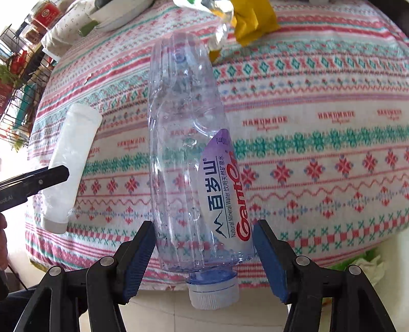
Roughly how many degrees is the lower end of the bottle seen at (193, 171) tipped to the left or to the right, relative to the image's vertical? 8 degrees right
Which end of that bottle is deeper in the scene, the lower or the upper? Upper
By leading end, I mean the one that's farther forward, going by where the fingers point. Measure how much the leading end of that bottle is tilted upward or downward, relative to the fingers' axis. 61 degrees up
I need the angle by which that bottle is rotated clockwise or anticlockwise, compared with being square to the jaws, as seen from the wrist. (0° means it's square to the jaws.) 10 degrees anticlockwise
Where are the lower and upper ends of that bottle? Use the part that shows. (216, 309) and (175, 32)
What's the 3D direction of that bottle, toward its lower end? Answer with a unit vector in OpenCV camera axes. [0.16, 0.95, -0.27]
